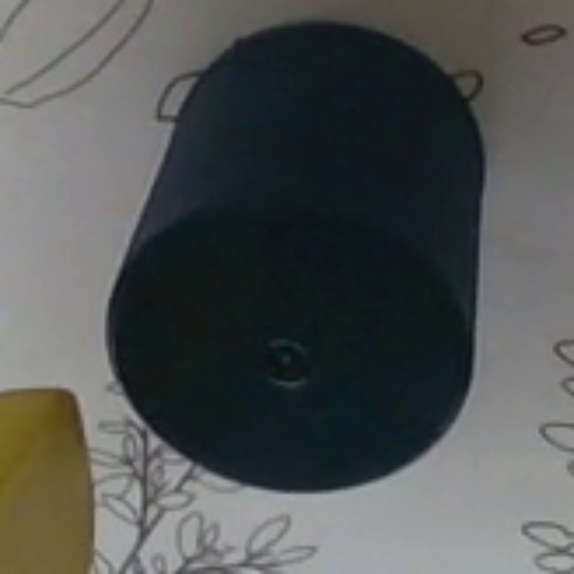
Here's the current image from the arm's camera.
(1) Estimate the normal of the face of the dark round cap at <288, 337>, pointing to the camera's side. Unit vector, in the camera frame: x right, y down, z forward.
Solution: x=-0.18, y=0.58, z=-0.79
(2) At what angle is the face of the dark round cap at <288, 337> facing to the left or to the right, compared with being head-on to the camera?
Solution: 13° to the left
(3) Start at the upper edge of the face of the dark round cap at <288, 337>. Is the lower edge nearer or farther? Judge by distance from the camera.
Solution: farther
